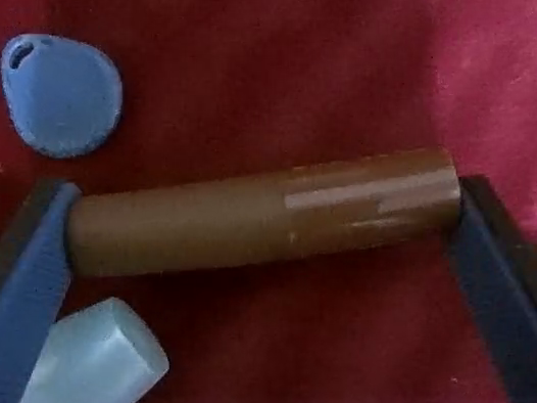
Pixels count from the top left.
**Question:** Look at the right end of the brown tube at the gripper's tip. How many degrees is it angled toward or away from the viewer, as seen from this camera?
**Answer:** 3° toward

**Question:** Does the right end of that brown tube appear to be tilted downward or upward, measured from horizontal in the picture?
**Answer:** Up

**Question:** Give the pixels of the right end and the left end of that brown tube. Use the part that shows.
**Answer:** (458,184) and (67,242)

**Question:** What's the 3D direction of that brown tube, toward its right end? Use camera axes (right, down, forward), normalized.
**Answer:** [0.99, -0.15, -0.04]

